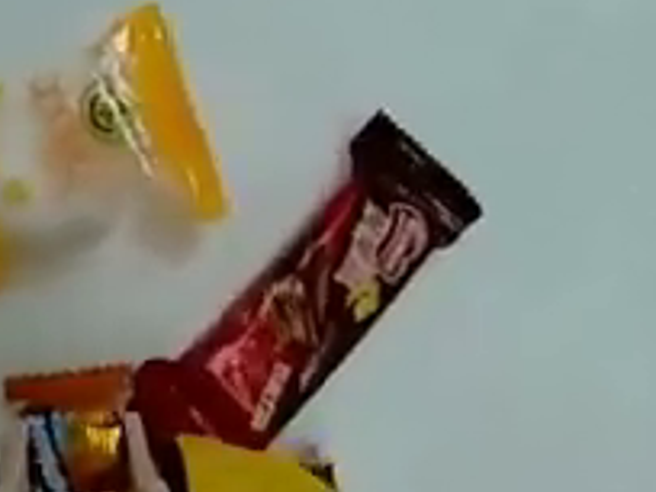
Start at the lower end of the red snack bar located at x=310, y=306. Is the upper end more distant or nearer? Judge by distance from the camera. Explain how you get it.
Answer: Ends: upper x=434, y=158; lower x=175, y=443
Axis, lower to upper (right, down, forward): (0.63, -0.69, 0.36)
Result: More distant.
